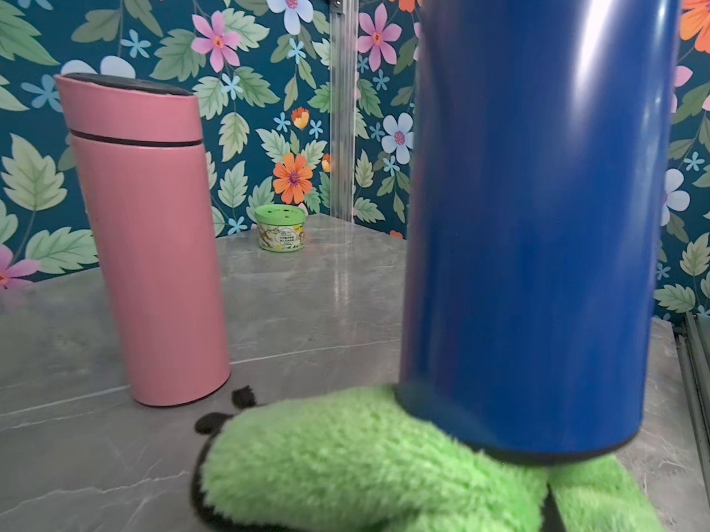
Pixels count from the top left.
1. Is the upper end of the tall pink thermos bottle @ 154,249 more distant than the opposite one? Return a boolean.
false
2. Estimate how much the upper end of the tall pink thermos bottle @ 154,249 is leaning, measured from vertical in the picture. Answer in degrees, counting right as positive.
-10
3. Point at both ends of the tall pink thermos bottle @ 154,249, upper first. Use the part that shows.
124,78 and 182,403
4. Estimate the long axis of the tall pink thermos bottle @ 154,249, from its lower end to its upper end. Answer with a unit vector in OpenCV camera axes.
[0.03, -0.92, -0.40]
